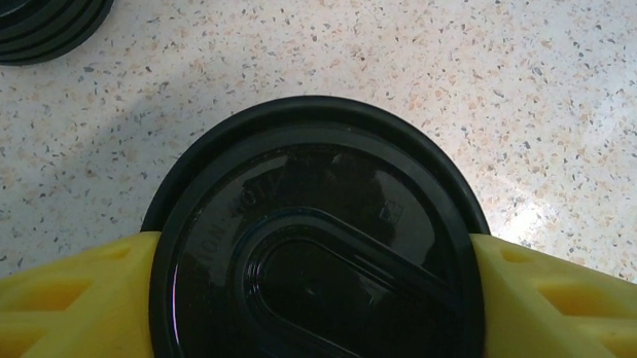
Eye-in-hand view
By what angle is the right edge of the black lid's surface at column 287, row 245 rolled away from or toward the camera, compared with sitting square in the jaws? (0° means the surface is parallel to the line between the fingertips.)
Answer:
4 deg away from the camera
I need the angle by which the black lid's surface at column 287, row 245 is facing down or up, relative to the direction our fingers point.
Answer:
41 deg up
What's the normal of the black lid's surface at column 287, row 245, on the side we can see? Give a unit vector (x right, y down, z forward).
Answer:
(0.08, -0.07, -0.99)
